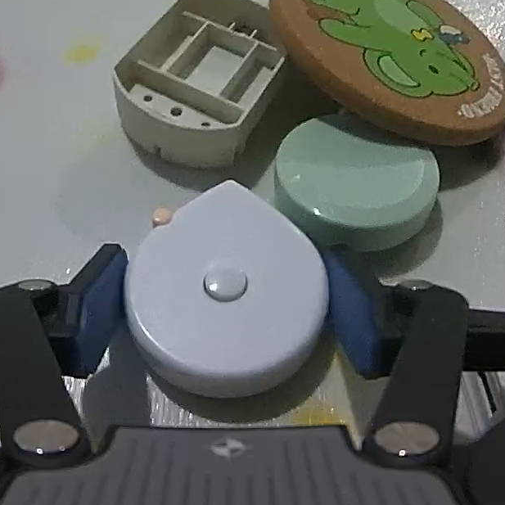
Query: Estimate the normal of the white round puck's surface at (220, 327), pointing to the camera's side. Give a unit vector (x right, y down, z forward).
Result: (0.04, -0.50, -0.87)
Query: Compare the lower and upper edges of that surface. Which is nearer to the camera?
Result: The lower edge
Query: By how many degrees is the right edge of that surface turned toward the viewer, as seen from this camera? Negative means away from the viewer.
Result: 0
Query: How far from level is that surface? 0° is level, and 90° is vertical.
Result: 2 deg
